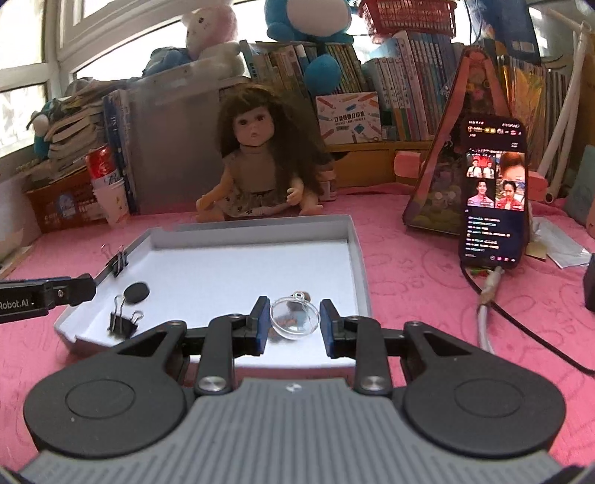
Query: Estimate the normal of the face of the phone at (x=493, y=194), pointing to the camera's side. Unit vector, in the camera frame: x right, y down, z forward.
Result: x=-0.54, y=0.16, z=-0.83
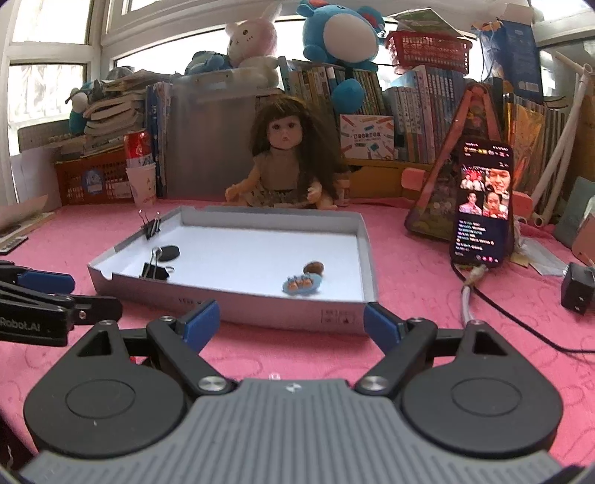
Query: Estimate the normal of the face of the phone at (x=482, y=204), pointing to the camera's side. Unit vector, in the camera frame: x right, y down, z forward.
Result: x=-0.55, y=0.04, z=-0.83
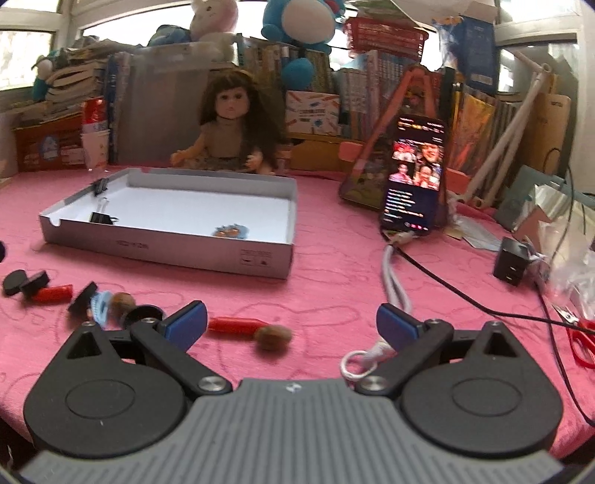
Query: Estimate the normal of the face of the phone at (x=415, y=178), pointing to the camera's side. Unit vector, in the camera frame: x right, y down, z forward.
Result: x=-0.40, y=0.07, z=-0.92
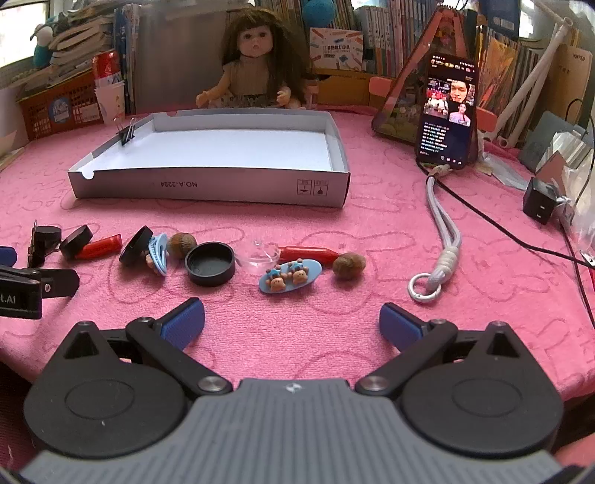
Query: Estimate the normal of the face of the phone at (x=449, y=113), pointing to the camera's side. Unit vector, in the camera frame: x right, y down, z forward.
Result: x=-0.44, y=0.29, z=-0.85
